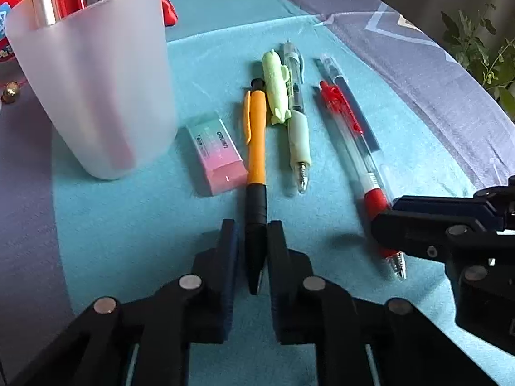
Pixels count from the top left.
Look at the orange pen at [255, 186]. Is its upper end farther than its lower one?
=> yes
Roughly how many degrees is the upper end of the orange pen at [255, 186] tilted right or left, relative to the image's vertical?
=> 0°
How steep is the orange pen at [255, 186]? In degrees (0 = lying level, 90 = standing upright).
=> 0°
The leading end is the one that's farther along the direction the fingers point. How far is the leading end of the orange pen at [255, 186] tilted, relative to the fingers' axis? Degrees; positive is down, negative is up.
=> -41
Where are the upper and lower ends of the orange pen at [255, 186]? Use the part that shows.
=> [255, 78] and [255, 294]
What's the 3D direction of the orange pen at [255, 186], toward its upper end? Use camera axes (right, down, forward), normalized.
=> x=0.00, y=-0.89, z=0.46
